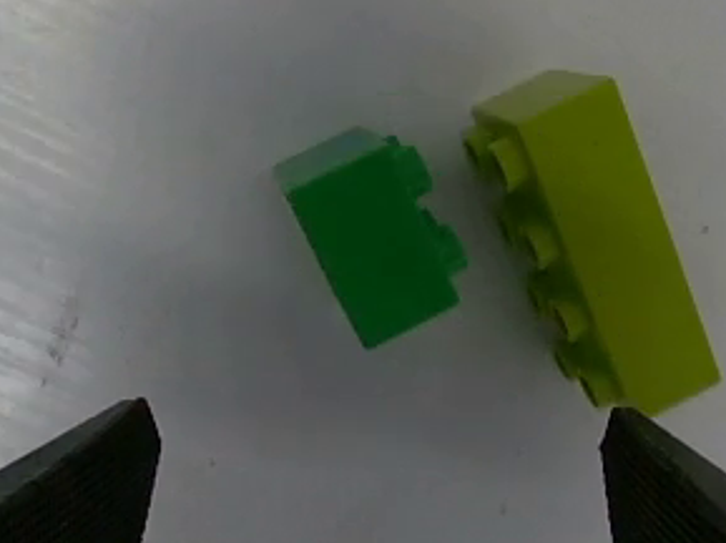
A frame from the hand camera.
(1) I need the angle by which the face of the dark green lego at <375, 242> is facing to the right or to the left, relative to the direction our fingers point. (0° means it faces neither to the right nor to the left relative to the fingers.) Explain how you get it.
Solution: Normal (right, down, forward): (0.07, 0.28, -0.96)
Fingers: (0.05, -0.75, 0.66)
Result: right by 9 degrees
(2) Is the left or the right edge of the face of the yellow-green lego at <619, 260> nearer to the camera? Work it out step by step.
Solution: Normal (right, down, forward): (0.17, 0.22, -0.96)
Result: left
